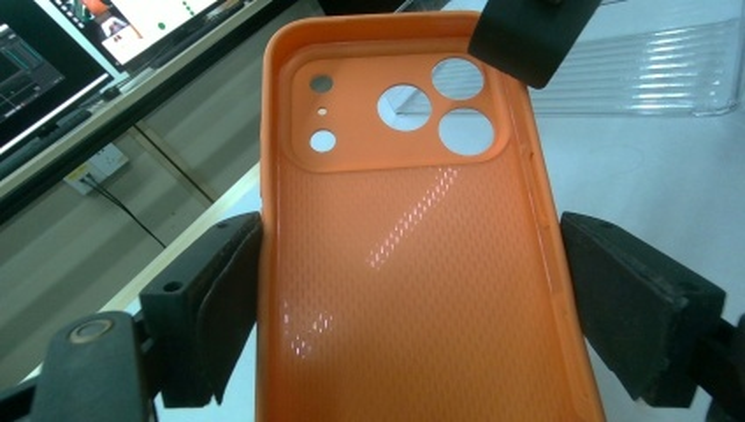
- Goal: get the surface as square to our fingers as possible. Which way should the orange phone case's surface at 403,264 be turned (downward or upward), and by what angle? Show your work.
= Normal (right, down, forward): (0.01, -0.34, -0.94)
Fingers: (0.00, -0.32, 0.95)
Result: Turn it 38 deg down
